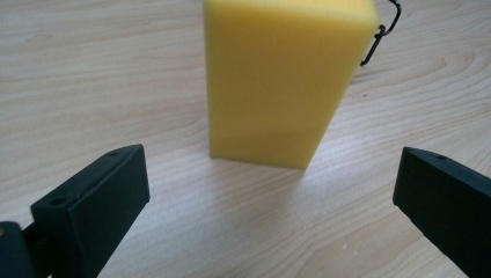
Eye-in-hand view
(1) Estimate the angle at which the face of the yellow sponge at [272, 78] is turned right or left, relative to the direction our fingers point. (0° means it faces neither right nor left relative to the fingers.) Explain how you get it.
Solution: Normal (right, down, forward): [-0.10, 0.78, -0.62]
Fingers: [0.00, -0.30, 0.95]
Result: 7 degrees left
